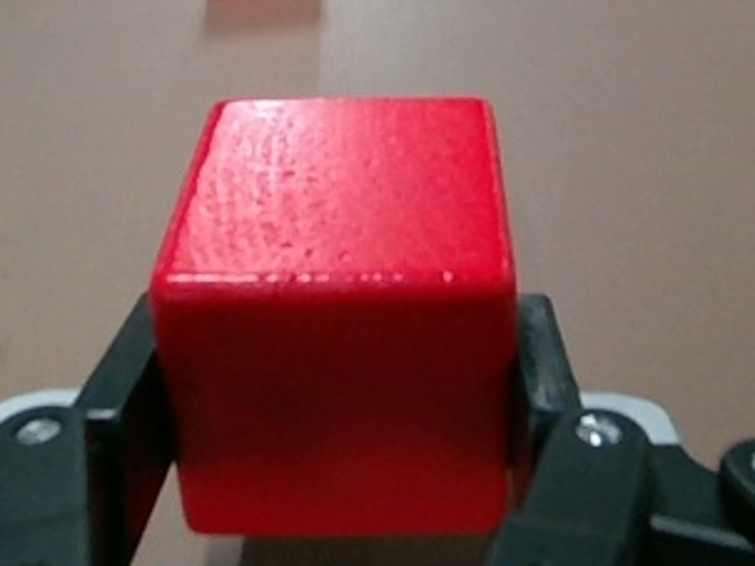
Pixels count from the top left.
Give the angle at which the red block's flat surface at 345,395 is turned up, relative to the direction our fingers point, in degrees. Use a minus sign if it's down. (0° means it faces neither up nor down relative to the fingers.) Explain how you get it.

Normal (right, down, forward): x=-0.04, y=0.62, z=-0.78
Fingers: x=0.03, y=-0.38, z=0.92
Result: -16

